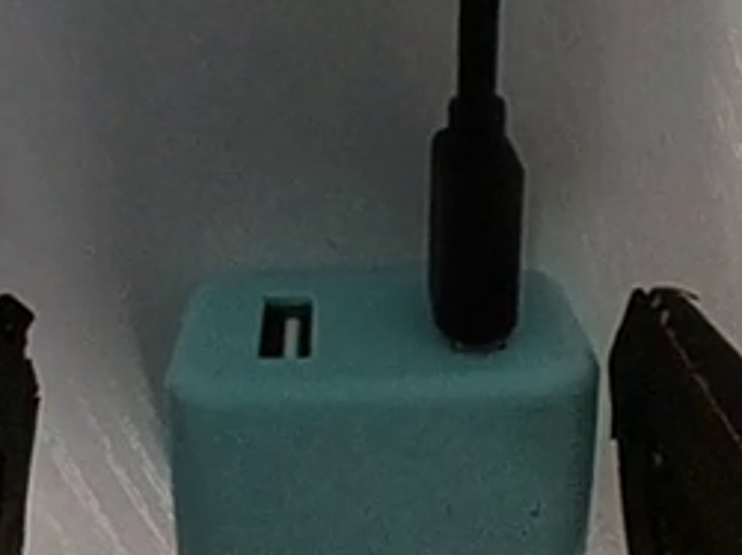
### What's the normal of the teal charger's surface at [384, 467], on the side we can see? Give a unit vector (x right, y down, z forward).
x=0.04, y=0.44, z=-0.90

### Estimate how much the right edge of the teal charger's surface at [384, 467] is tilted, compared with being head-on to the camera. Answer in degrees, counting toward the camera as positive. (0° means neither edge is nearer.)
-4

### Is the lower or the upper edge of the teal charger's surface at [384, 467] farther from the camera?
lower

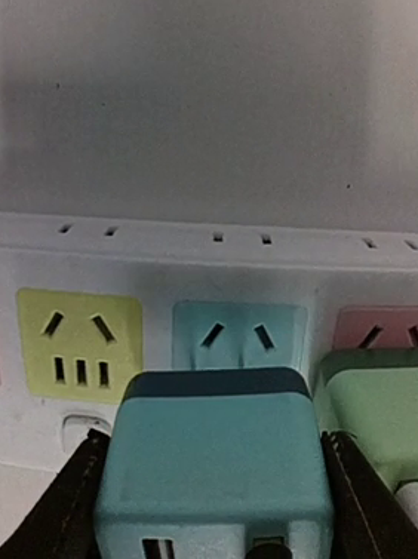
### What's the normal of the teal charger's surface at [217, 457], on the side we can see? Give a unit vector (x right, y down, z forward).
x=-0.02, y=-0.89, z=-0.46

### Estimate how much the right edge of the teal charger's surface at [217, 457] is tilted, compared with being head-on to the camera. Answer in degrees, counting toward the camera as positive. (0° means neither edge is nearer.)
1

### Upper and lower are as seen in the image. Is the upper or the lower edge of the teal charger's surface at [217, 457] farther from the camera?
upper

